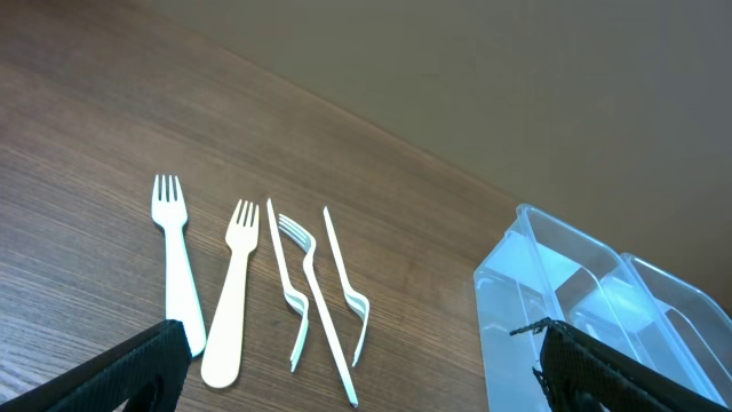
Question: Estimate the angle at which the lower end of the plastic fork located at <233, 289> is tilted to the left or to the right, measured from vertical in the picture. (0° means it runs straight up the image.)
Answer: 9° to the left

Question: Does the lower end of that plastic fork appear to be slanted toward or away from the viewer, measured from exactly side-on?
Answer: Toward the viewer

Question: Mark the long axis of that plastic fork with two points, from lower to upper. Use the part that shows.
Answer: <219, 387> and <247, 201>

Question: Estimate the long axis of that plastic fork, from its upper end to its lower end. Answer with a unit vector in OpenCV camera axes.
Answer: x=0.14, y=0.65, z=-0.75

